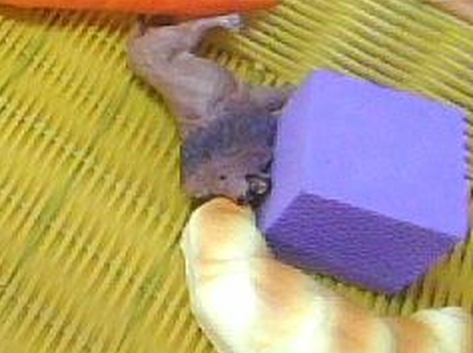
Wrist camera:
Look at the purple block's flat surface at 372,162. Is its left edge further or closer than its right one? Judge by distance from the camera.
Closer

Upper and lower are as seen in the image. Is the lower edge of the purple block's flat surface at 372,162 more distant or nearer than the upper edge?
Nearer

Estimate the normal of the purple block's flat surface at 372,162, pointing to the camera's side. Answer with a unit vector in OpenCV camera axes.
x=0.33, y=-0.49, z=-0.81

